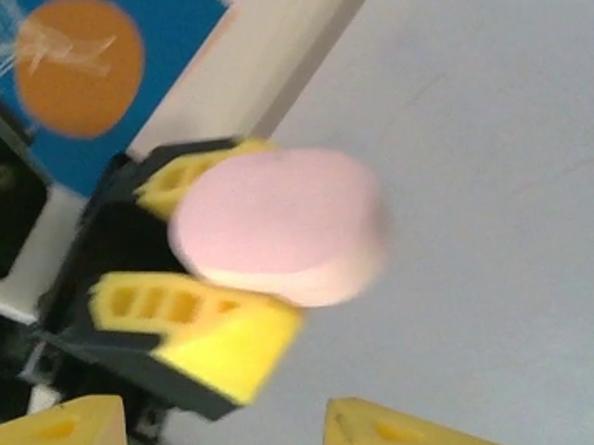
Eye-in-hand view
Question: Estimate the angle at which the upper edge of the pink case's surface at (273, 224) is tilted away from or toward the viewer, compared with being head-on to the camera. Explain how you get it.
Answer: Normal (right, down, forward): x=-0.33, y=-0.45, z=-0.83
Result: 28 degrees away

